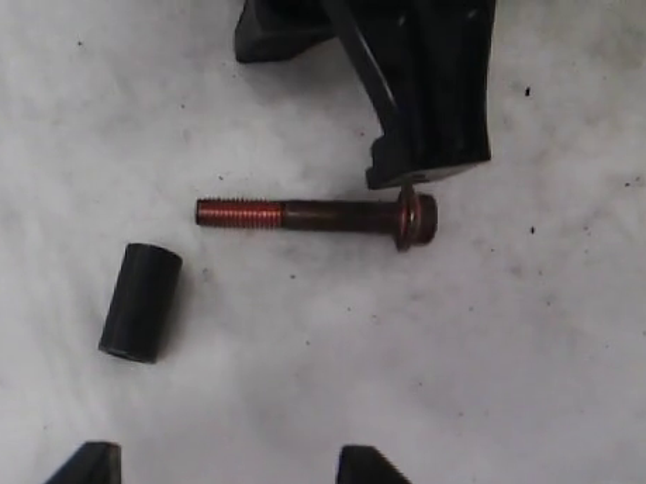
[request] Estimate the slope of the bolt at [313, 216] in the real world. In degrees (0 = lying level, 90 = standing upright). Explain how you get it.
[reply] Ends: right [437, 222]; left [196, 211]
Axis, left to right (right, down, forward): (1.00, 0.06, 0.05)
Up: (0.21, -0.25, -0.95)
Result: 9°
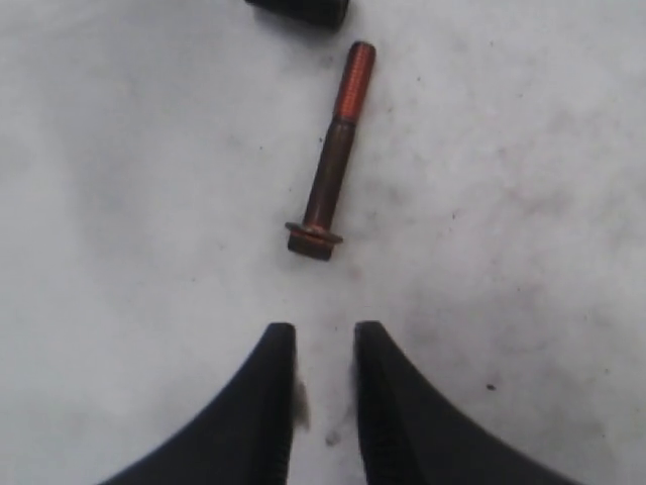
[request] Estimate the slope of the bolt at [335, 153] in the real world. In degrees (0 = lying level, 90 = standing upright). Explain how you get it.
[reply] Ends: upper [367, 43]; lower [306, 256]
Axis, lower to upper (right, down, forward): (0.27, -0.96, -0.01)
Up: (-0.06, 0.06, -1.00)
Result: 3°
